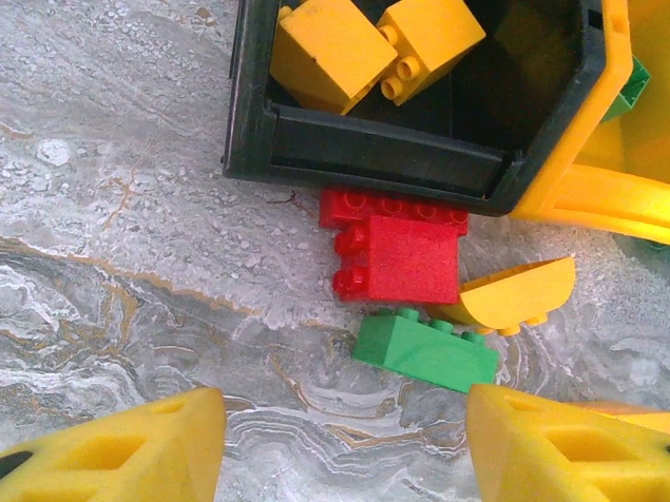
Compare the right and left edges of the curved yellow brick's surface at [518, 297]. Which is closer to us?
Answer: The left edge
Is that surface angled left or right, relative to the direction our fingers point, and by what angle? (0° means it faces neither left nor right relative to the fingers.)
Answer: Right by 24 degrees
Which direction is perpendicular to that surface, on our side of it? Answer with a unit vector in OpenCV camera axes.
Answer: [0.33, -0.15, -0.93]
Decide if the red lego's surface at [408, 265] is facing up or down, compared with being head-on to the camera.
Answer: Up
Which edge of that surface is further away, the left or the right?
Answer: The right edge
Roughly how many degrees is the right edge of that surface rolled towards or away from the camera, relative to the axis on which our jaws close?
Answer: Away from the camera by 19 degrees
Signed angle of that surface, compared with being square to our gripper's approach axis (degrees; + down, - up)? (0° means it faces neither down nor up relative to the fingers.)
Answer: -35
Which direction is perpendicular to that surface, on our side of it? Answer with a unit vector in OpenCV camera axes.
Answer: [0.31, -0.17, -0.94]
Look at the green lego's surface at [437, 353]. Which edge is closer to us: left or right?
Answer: The left edge
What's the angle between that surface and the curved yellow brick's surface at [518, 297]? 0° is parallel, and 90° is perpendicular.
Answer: 1 degree
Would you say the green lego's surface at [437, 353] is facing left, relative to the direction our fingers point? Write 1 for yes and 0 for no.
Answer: 0
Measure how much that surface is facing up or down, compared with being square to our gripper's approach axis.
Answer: Up by 34 degrees
